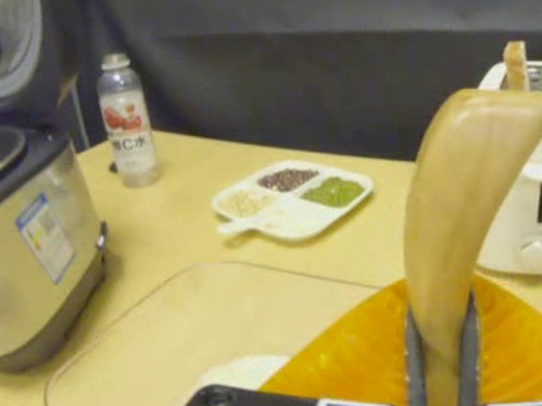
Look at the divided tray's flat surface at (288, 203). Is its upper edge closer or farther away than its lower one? farther away
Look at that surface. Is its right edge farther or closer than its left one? closer
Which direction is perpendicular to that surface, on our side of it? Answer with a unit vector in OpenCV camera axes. (-0.14, -0.85, -0.50)
